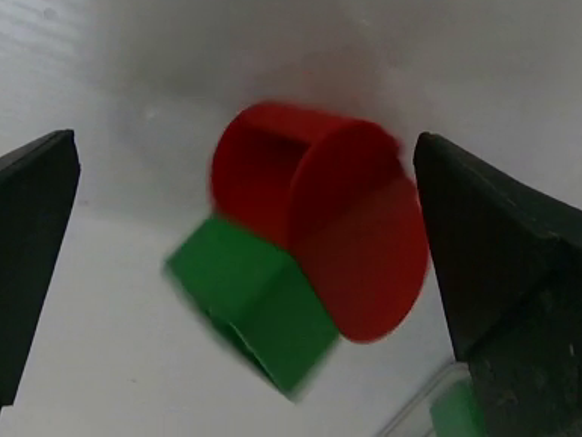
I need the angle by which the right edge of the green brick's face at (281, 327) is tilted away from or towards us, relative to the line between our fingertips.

Away from us by 31 deg

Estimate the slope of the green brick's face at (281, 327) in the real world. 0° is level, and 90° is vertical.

35 deg

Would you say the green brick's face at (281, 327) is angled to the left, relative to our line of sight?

No

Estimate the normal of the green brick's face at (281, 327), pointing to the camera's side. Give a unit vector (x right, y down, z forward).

x=0.55, y=0.30, z=-0.78

